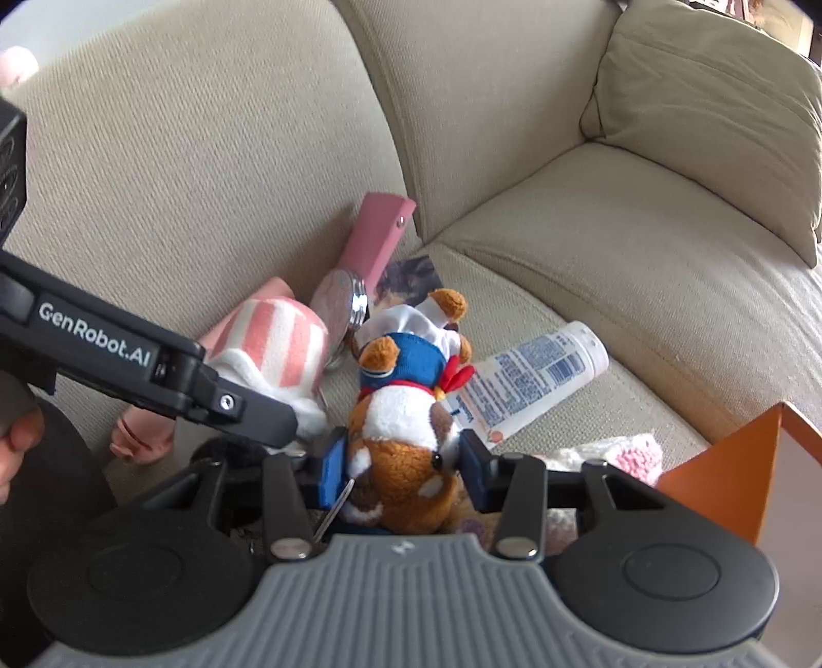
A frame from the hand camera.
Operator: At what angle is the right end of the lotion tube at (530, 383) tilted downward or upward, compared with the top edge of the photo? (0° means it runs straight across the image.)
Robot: up by 32°
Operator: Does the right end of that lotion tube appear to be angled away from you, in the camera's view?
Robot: yes
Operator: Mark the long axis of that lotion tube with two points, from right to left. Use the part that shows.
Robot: (599, 337) and (458, 426)
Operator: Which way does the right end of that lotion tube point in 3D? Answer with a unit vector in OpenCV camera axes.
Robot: (0.87, -0.47, 0.13)
